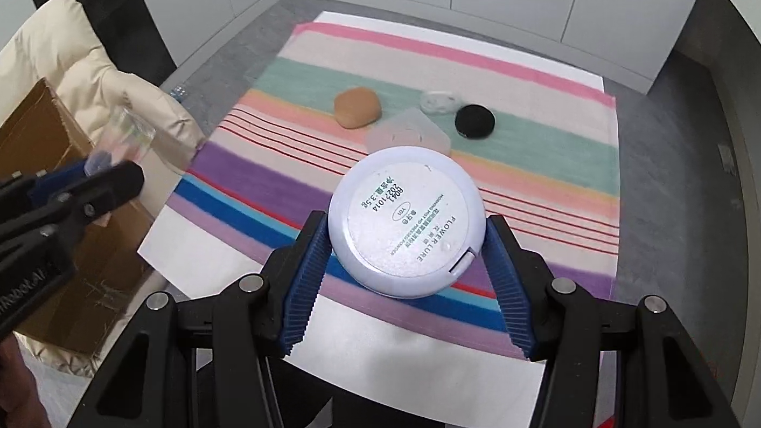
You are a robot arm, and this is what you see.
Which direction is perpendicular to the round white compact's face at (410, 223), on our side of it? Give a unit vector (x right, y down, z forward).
(-0.07, -0.26, -0.96)
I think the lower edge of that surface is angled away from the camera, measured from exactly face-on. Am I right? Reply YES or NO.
NO
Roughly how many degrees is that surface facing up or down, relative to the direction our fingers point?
44 degrees up.
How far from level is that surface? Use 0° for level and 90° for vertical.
9 degrees.
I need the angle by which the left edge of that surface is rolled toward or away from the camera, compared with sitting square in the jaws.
1 degree away from the camera.
